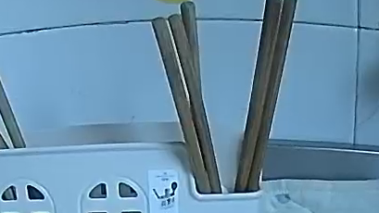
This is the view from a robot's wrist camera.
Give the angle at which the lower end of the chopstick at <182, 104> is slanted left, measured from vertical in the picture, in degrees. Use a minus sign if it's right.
-15

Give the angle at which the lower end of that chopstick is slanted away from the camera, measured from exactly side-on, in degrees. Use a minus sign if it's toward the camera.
39

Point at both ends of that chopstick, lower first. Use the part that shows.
<204, 192> and <158, 17>

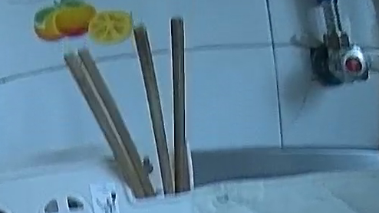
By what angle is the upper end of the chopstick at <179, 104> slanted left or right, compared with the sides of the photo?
Left by 2°.

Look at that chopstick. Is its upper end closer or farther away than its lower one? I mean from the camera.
Closer.

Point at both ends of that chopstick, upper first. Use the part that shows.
<176, 17> and <181, 191>

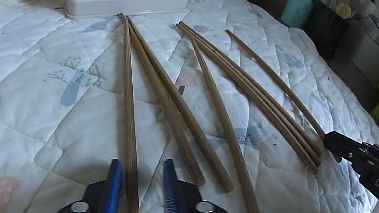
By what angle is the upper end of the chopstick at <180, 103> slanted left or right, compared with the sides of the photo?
Left by 31°.

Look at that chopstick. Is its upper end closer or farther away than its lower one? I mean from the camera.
Farther away.

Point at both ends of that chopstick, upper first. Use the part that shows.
<126, 18> and <229, 191>

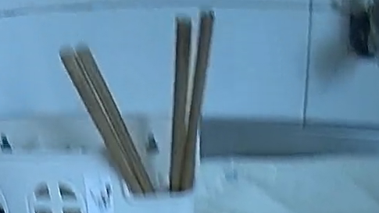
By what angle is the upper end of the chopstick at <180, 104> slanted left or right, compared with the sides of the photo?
Right by 4°.

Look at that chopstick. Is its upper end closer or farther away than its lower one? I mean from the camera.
Closer.

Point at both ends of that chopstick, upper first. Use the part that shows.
<185, 17> and <174, 192>

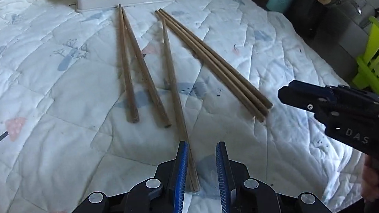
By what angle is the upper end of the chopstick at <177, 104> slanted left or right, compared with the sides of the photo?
Left by 12°.

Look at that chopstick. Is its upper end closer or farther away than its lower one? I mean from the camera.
Farther away.

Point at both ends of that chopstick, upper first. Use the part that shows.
<161, 16> and <197, 191>

